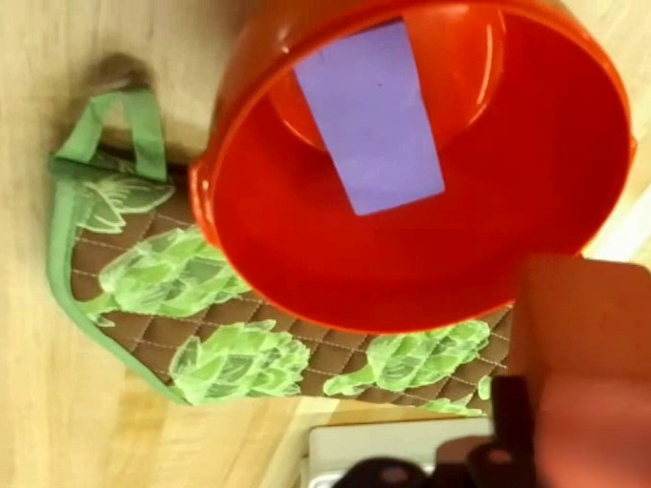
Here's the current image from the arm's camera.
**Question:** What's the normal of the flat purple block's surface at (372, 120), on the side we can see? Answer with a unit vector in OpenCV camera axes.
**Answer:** [0.14, 0.70, -0.70]

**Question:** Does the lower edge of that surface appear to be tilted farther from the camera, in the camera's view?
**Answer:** yes

